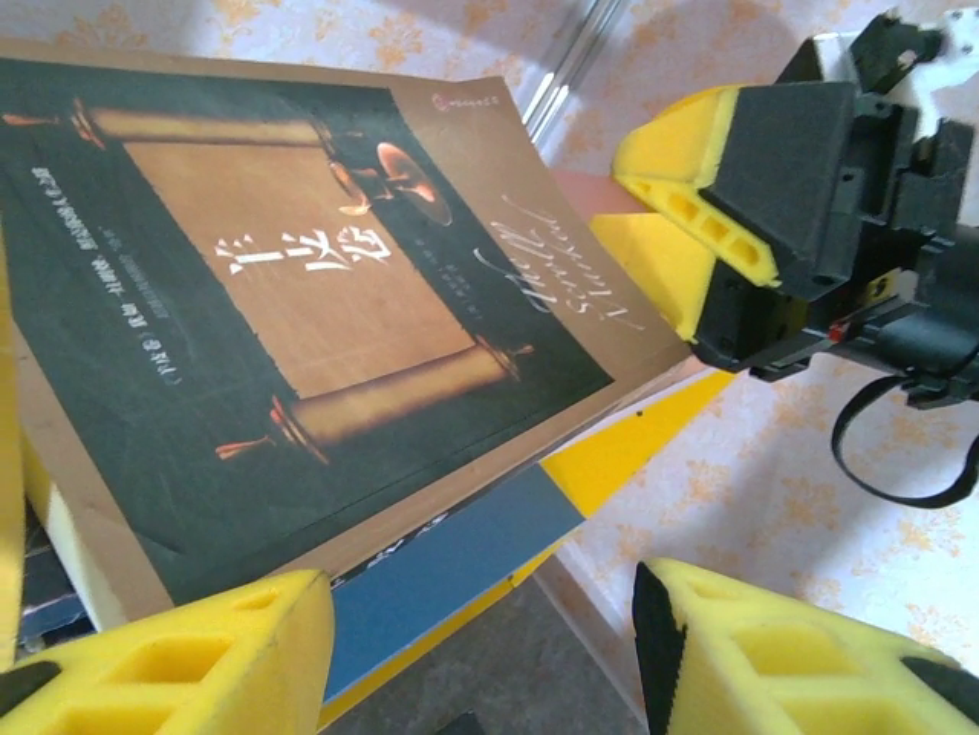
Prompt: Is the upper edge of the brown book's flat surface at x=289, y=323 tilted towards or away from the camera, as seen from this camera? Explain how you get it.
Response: Normal (right, down, forward): (0.51, -0.55, -0.66)
Result: away from the camera

